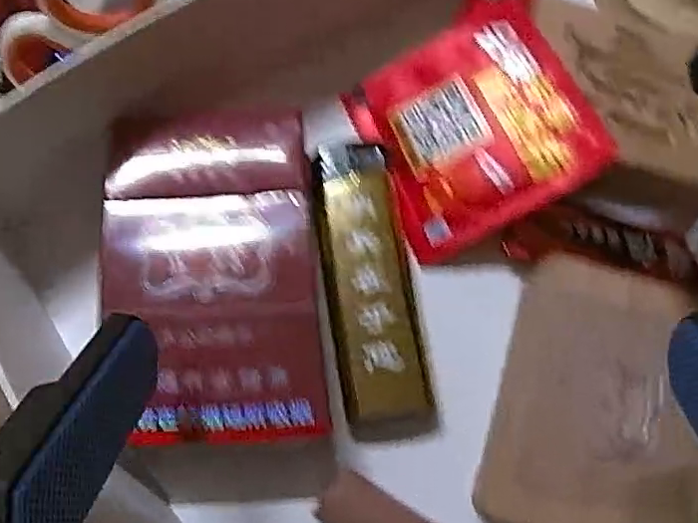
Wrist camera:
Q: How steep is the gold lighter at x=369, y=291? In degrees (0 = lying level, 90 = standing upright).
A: 2 degrees
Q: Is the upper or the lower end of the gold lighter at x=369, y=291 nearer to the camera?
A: Lower
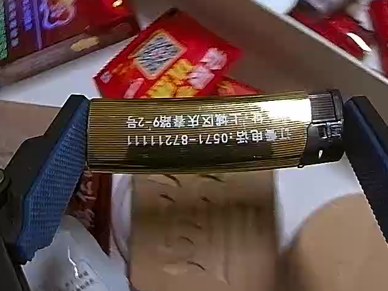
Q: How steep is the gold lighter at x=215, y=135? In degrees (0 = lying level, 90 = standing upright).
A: 3 degrees
